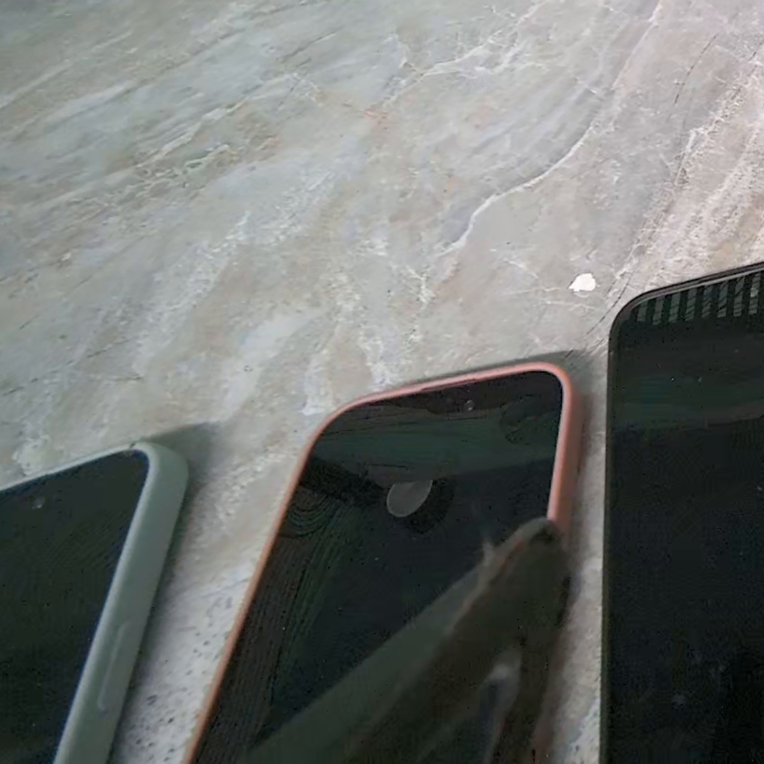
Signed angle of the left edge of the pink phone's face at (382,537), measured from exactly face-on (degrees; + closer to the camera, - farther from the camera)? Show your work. Normal (right, down, forward): x=-0.55, y=-0.47, z=-0.69
Result: -37
